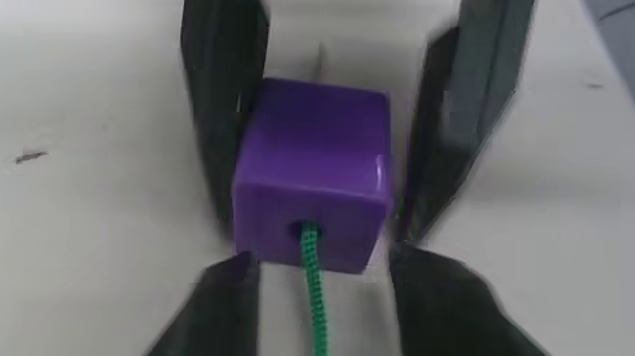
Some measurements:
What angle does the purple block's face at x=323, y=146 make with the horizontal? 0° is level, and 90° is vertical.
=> 0 degrees.
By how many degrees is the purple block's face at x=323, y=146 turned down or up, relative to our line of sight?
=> Up by 42 degrees.
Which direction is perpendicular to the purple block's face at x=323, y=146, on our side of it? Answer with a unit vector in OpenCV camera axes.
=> (0.10, -0.61, -0.78)
